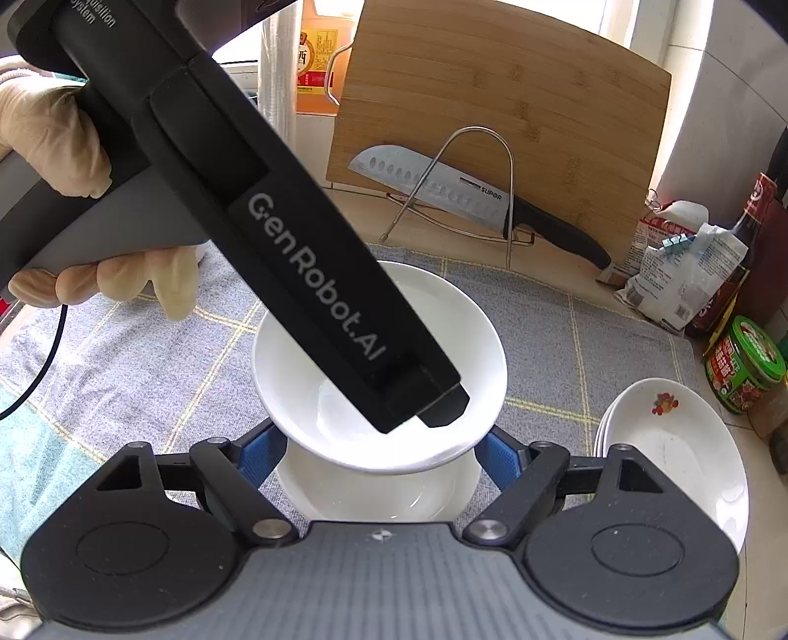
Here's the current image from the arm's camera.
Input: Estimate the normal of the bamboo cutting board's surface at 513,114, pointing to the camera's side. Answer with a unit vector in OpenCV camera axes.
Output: x=-0.17, y=0.40, z=-0.90
